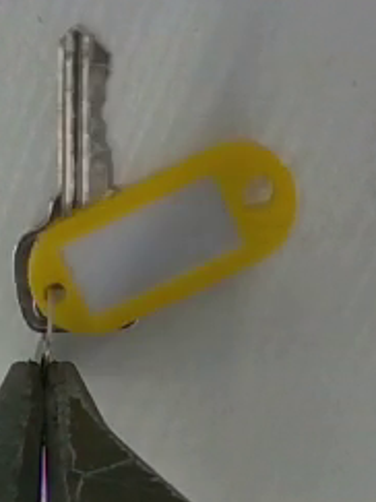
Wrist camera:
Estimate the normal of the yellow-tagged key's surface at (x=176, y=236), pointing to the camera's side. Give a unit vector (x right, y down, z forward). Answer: [0.09, 0.30, -0.95]
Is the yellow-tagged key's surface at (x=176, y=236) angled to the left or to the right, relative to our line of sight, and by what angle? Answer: to the right by 4°
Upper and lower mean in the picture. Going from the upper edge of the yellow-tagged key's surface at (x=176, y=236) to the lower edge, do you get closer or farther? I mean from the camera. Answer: farther
